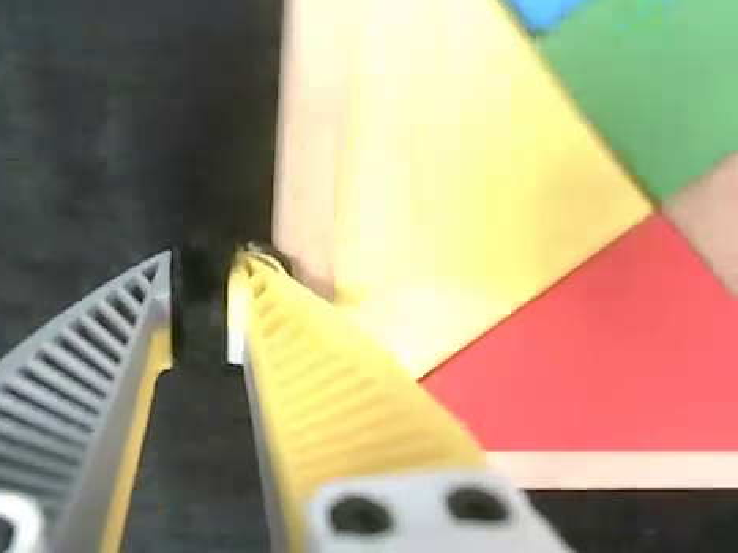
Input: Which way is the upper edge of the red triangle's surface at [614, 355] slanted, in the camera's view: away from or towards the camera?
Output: towards the camera
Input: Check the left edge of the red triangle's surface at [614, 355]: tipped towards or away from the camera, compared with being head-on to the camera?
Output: towards the camera
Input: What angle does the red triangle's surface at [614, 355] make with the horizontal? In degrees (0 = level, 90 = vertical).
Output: 1°
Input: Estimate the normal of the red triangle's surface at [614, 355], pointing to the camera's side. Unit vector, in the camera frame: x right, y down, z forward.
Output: (0.18, 0.50, -0.85)
